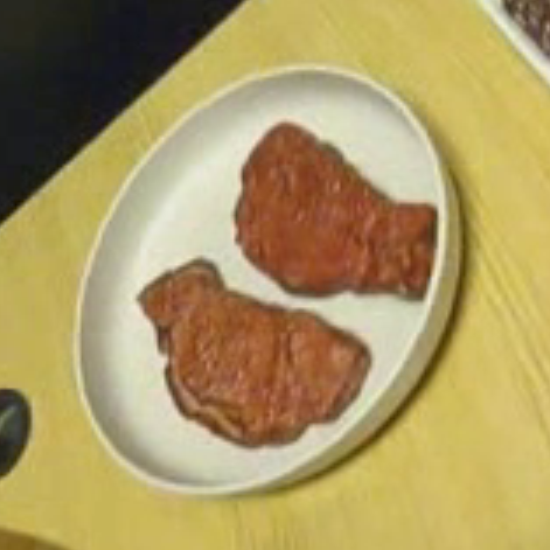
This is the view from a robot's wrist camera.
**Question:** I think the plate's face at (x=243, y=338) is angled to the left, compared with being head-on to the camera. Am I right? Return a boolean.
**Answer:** true

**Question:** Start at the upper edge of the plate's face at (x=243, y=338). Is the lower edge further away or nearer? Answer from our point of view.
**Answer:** nearer

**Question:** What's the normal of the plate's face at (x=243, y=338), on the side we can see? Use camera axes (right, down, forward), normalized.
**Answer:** [-0.63, -0.36, -0.69]

